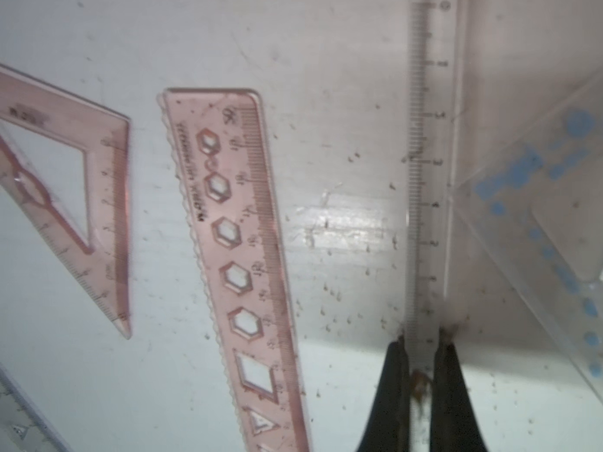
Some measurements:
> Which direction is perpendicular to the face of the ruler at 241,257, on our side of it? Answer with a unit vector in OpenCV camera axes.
(-0.46, 0.40, -0.79)
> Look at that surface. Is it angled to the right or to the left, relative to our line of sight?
To the left.
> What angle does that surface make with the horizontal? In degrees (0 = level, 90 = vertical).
0°.
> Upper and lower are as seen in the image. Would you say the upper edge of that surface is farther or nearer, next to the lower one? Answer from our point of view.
Nearer.
